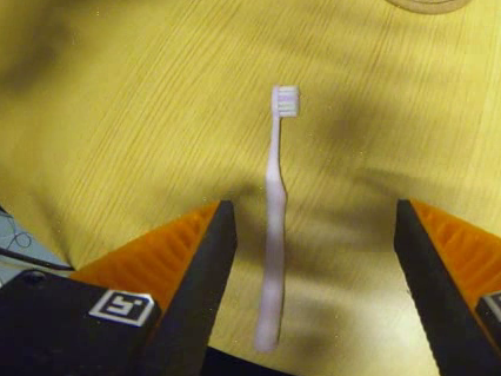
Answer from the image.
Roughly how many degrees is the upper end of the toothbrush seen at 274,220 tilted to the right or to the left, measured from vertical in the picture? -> to the right by 1°
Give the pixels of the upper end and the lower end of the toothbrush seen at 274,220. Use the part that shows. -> 278,85 and 272,352
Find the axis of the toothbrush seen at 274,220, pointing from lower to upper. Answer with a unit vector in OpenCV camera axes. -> [0.05, -0.99, 0.12]
